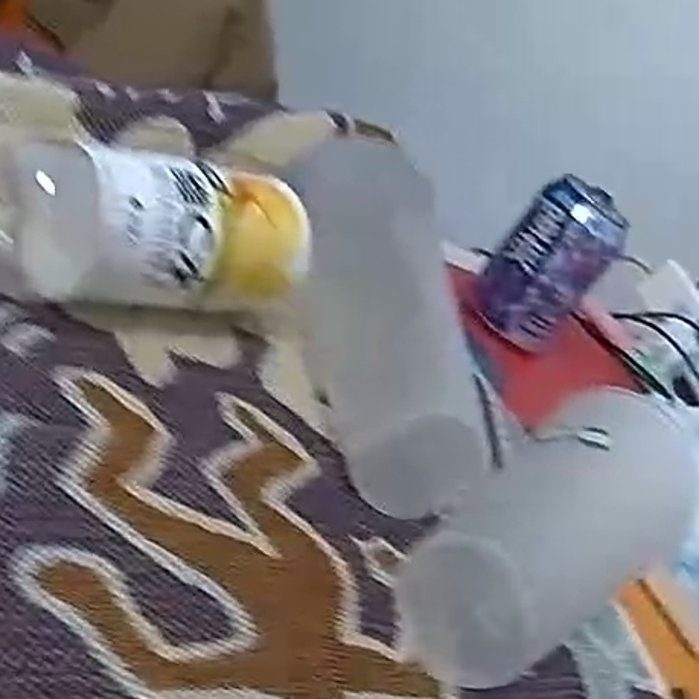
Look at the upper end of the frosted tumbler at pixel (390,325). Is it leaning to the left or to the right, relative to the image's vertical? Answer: left
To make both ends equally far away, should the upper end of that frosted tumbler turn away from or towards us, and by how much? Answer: turn it towards us by 47°
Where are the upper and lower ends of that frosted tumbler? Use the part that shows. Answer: (352,135) and (419,516)
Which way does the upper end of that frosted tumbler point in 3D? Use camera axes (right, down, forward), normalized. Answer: x=-0.08, y=-0.73, z=0.68
